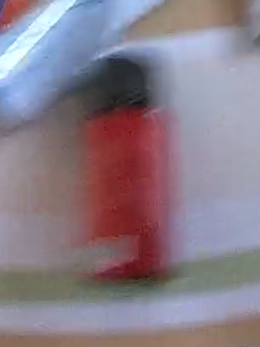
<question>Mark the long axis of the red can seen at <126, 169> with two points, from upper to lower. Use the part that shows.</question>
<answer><123, 55> and <131, 280></answer>
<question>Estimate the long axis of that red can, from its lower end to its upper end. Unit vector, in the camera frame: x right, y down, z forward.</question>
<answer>(-0.02, -0.98, 0.21)</answer>
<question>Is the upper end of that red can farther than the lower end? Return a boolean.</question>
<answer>True</answer>
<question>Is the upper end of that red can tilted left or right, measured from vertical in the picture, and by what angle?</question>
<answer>2° left</answer>
